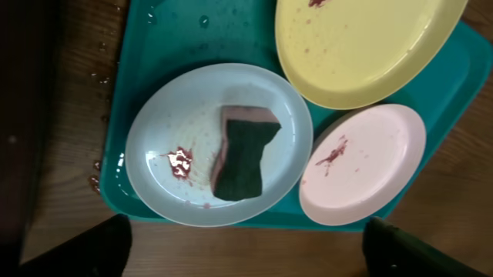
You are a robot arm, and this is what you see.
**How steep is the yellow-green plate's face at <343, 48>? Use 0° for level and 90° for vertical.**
4°

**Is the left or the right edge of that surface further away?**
The right edge

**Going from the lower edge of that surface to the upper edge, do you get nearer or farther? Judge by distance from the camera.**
Nearer

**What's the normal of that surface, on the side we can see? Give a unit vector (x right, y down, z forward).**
(0.24, 0.55, -0.80)

